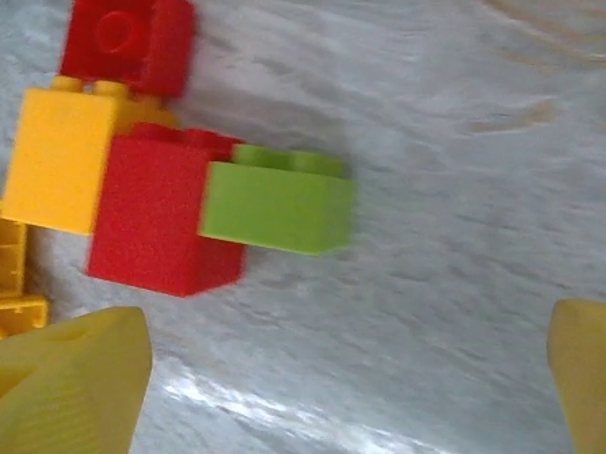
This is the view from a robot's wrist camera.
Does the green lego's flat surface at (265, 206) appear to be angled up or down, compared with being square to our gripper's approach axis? up
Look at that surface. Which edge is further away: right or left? left
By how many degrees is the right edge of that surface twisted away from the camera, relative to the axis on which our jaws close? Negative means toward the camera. -15
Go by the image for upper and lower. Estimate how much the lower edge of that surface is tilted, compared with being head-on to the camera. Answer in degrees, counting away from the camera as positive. 1
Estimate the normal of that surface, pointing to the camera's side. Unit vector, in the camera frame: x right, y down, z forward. [-0.34, 0.06, -0.94]
